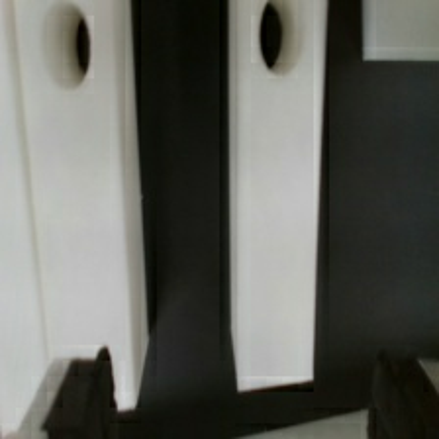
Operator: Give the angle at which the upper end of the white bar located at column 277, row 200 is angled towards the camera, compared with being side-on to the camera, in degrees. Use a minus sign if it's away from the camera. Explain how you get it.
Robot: Ends: upper column 283, row 0; lower column 270, row 395
Axis, lower to upper (right, down, forward): x=0.01, y=-0.97, z=-0.23
Result: 13
